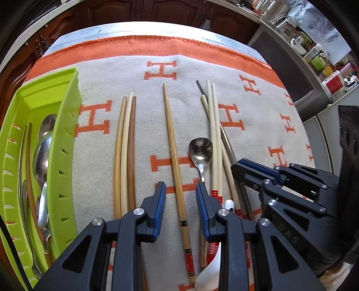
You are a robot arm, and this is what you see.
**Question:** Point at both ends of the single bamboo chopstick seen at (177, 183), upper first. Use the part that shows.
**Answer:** (164, 82) and (192, 282)

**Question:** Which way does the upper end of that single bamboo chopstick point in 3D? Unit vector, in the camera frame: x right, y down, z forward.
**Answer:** (-0.14, -0.94, 0.32)

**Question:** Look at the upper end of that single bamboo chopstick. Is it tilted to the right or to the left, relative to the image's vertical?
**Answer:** Left.

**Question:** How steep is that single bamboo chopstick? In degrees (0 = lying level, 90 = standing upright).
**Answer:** 1°.

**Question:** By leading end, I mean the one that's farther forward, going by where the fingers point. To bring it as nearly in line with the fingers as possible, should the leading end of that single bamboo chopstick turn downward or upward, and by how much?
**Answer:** Turn it 58° down.

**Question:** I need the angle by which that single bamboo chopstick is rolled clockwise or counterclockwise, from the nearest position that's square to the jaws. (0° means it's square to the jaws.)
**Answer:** 9° CCW.

